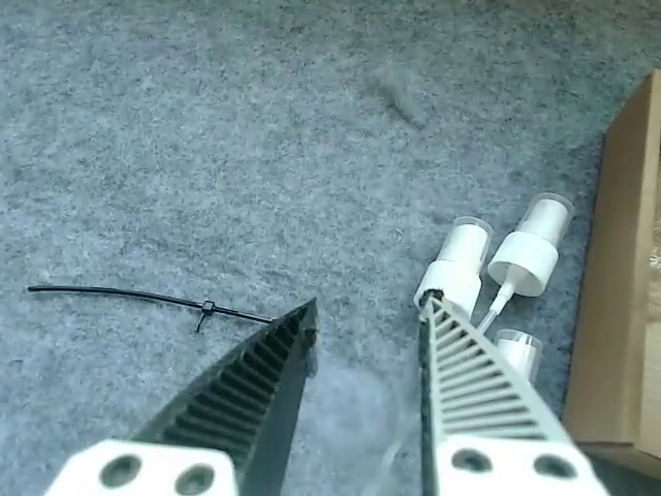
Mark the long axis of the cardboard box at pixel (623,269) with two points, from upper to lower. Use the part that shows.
(636,72) and (607,465)
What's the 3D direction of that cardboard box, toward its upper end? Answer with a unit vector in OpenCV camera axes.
x=0.28, y=-0.90, z=0.34
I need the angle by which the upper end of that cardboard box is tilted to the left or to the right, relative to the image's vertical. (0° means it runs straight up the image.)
Right by 4 deg.
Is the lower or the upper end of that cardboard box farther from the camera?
Upper.
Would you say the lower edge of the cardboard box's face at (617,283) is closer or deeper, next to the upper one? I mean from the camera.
Closer.
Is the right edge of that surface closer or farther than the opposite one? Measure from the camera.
Closer.
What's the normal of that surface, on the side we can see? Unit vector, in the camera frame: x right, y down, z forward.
x=-0.95, y=-0.30, z=0.13
